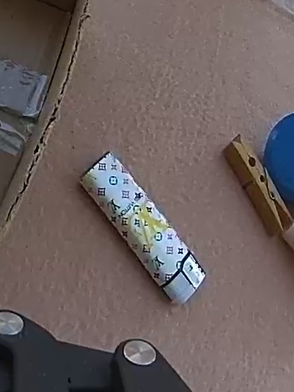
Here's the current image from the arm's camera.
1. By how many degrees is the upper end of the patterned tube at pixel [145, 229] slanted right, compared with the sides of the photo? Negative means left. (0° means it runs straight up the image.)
-37
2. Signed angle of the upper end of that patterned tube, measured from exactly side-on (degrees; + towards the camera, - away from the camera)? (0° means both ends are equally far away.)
5
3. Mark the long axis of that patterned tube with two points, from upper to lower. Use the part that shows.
[94, 164] and [192, 296]
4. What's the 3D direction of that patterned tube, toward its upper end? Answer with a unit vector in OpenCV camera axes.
x=-0.65, y=-0.76, z=-0.04
